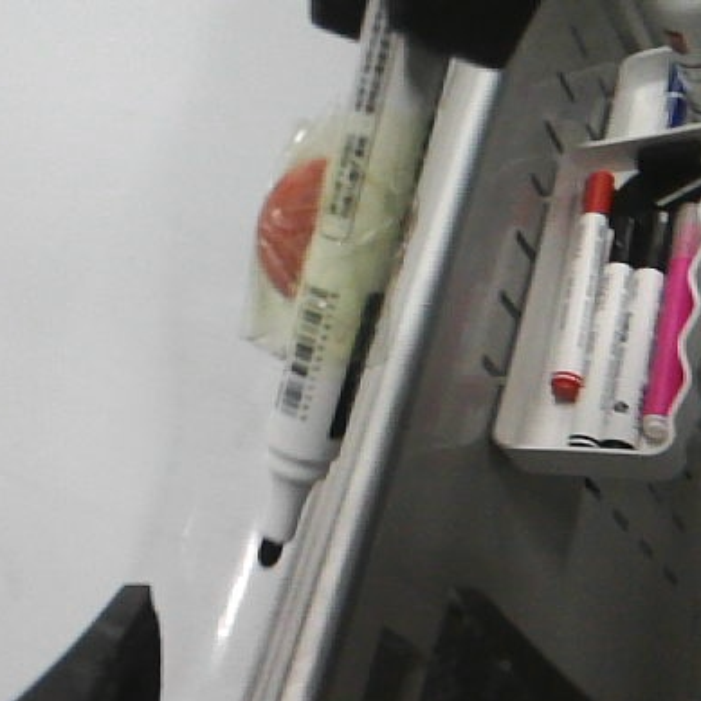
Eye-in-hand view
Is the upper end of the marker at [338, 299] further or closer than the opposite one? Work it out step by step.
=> Ends: upper [413, 8]; lower [269, 566]
Axis, lower to upper (right, down, forward): x=0.25, y=-0.95, z=-0.19
Result: closer
